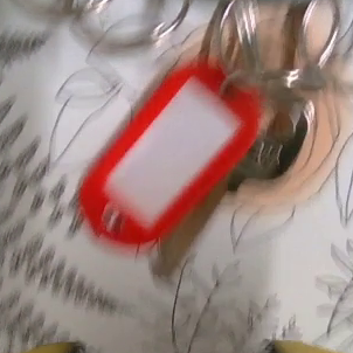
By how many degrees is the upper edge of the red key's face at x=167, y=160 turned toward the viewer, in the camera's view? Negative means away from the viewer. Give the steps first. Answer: Normal (right, down, forward): x=-0.10, y=0.31, z=-0.94
Result: 16
